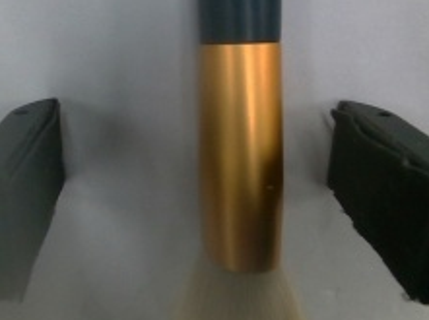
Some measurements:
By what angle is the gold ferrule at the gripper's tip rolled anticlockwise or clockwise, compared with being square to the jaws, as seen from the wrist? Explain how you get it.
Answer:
Ends: upper (236,43); lower (245,271)
Axis, lower to upper (right, down, forward): (-0.04, -0.96, -0.27)
Fingers: (-0.13, -0.42, 0.90)
Result: 4° anticlockwise.
